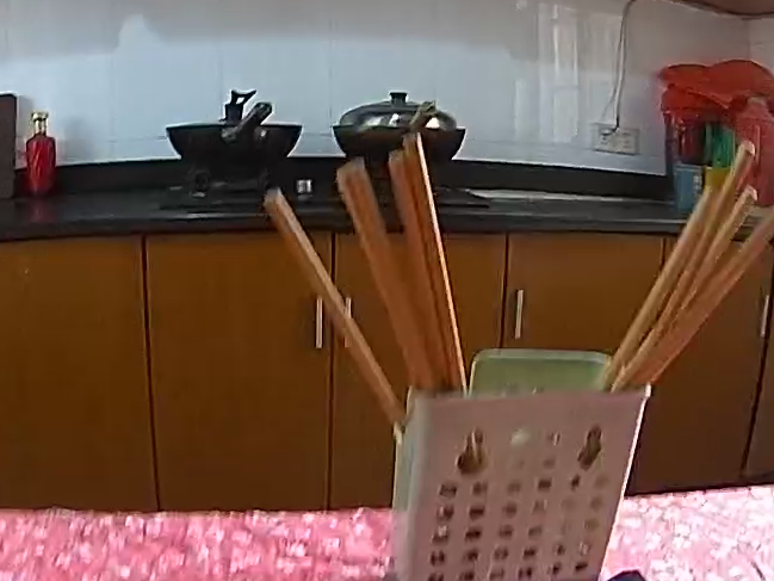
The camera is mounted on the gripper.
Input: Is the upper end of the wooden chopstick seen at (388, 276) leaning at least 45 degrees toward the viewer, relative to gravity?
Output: no
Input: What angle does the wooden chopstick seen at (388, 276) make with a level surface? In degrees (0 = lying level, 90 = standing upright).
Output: 61 degrees
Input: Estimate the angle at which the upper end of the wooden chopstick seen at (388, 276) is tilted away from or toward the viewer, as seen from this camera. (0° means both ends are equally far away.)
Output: toward by 30 degrees
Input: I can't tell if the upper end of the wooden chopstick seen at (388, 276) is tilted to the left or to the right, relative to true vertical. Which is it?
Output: left
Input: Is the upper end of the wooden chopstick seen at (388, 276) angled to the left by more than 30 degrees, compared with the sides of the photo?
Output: no
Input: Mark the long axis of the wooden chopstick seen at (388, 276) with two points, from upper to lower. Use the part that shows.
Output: (345, 162) and (428, 391)
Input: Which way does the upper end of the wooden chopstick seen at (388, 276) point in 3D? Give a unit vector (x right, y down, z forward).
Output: (-0.29, -0.81, -0.50)
